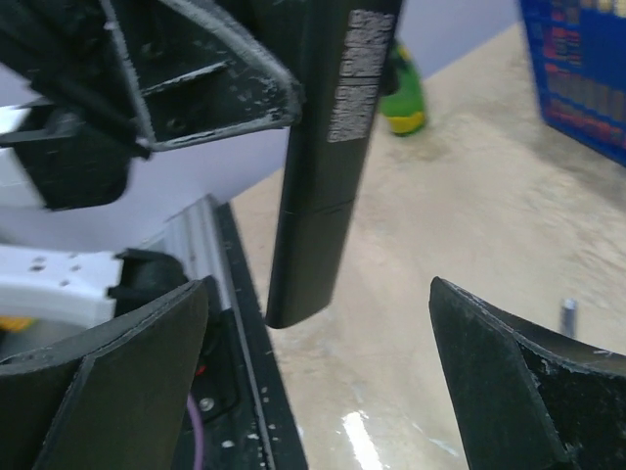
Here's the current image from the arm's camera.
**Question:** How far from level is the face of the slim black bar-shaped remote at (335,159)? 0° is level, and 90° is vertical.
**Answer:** 83°

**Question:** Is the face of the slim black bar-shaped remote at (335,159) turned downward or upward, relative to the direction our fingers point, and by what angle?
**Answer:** up by 10°

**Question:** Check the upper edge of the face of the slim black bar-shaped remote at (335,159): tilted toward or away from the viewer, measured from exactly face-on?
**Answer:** toward

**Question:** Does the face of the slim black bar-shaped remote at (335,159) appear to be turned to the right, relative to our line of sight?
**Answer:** yes

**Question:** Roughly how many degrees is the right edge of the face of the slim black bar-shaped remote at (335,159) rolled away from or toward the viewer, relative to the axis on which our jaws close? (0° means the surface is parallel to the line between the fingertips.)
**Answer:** away by 38°

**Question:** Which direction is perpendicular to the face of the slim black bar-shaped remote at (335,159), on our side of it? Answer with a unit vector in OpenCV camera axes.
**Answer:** x=0.60, y=0.50, z=-0.62

